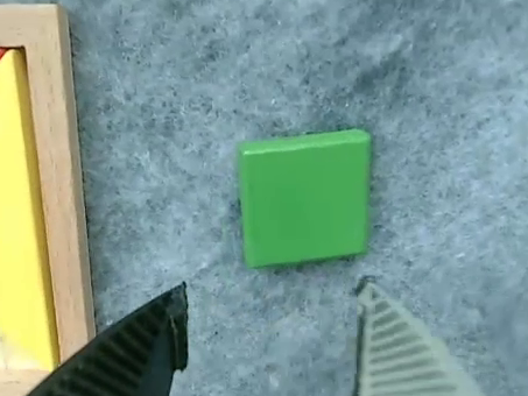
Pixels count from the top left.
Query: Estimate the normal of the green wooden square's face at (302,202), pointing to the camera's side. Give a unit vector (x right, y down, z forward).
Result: (0.09, 0.25, -0.96)
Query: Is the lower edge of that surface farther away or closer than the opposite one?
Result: farther away
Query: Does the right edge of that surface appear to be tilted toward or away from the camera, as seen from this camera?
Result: away
